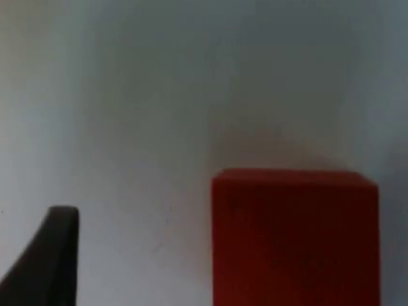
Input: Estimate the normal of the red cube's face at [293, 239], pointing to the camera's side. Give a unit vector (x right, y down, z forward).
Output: (-0.11, 0.00, -0.99)
